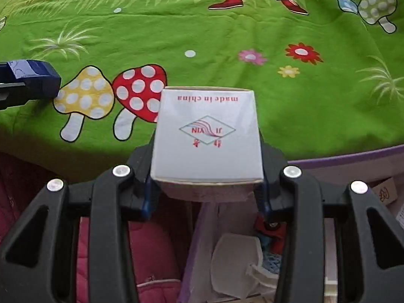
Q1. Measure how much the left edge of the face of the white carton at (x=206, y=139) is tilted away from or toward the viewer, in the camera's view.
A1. Away from the viewer by 1 degree

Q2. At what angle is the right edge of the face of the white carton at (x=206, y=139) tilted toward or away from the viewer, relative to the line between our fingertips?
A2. 0 degrees

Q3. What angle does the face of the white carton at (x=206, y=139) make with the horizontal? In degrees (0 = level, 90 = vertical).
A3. 3 degrees

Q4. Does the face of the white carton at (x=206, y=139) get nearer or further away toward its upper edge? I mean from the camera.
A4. Further away

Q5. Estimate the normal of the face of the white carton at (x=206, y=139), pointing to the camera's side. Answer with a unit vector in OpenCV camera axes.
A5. [-0.03, -0.32, -0.95]

